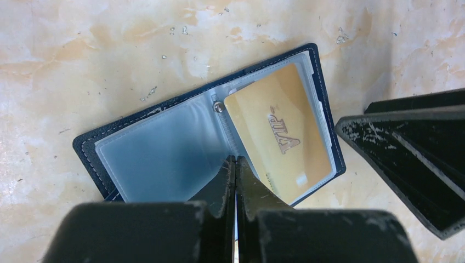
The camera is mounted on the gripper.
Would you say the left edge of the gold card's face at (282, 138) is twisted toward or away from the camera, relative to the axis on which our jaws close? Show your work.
Normal (right, down, forward): x=0.35, y=0.10, z=-0.93
Line between the fingertips: x=1.00, y=0.00, z=-0.02
Result: toward the camera
